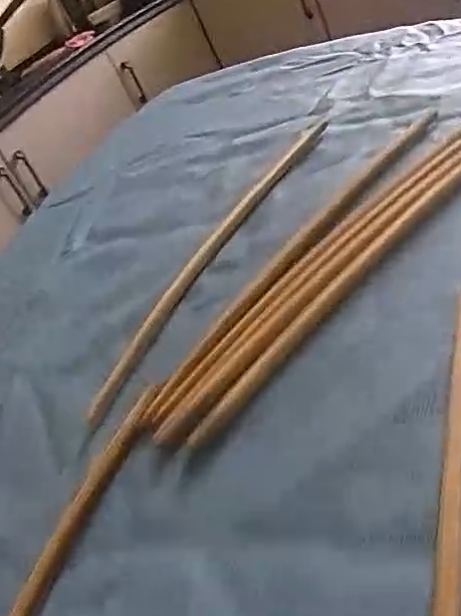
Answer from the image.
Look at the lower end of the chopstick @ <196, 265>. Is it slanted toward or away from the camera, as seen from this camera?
Toward the camera.
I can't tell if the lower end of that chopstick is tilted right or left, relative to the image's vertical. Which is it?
Left.
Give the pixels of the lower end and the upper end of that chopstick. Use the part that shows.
<86, 423> and <324, 121>
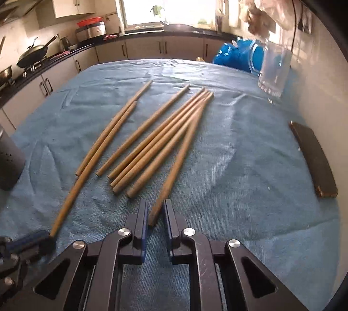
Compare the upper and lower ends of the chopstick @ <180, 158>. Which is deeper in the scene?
The upper end.
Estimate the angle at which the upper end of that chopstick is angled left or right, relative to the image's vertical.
24 degrees right.
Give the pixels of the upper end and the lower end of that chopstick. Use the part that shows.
<208, 90> and <148, 225>
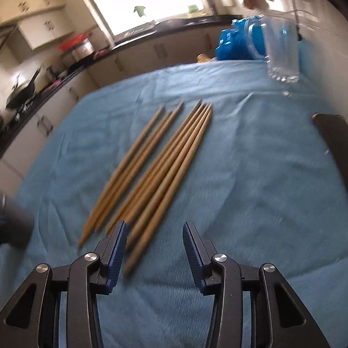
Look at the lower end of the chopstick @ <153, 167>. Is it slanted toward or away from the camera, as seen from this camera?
Toward the camera.
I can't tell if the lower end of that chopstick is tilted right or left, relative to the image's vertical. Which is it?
Left.
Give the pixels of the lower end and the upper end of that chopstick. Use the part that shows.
<106, 234> and <202, 101>
